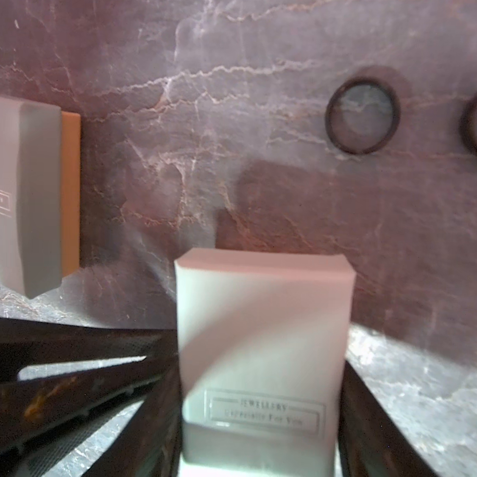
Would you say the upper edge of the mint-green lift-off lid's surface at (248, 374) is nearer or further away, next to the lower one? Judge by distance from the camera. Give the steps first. Normal (right, down, forward): (-0.16, 0.16, -0.97)
Result: nearer
